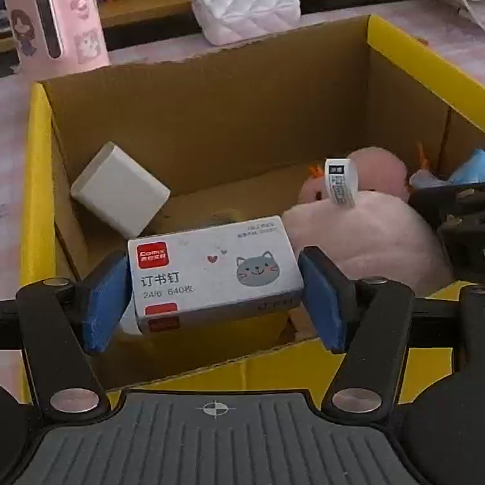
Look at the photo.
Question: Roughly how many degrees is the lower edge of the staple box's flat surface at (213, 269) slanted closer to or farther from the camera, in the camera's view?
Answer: 32° closer to the camera

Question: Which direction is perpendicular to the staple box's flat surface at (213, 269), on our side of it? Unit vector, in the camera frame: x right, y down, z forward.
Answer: x=0.01, y=-0.57, z=-0.82

